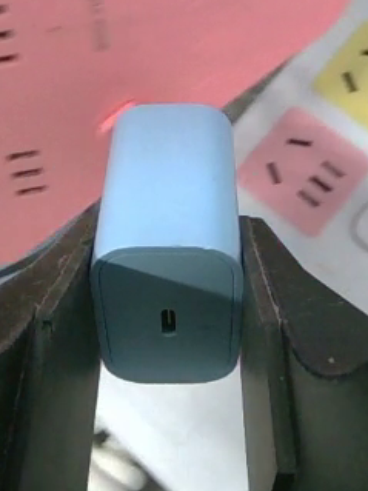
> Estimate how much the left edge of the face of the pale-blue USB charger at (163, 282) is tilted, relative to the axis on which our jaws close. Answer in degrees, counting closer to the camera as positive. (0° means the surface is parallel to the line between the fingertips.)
0
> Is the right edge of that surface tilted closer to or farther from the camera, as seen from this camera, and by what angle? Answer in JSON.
{"direction": "closer", "degrees": 4}
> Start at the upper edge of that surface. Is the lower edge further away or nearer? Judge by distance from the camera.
further away
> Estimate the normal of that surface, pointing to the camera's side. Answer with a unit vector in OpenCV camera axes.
[-0.02, 0.65, -0.76]
